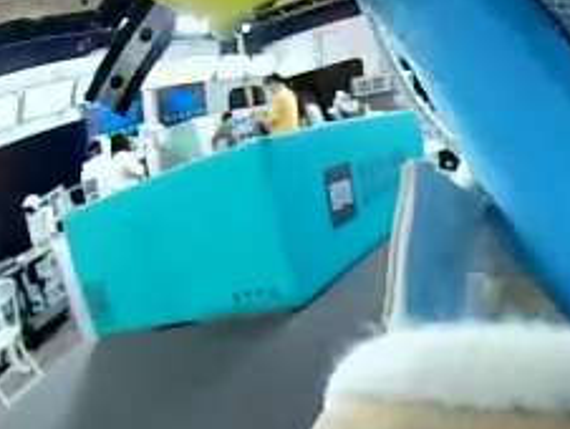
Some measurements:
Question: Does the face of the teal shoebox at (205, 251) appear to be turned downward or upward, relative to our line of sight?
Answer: Down.

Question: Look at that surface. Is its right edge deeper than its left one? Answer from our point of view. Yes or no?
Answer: No.

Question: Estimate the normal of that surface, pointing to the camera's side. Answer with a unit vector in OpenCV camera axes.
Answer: (-0.51, 0.26, -0.82)

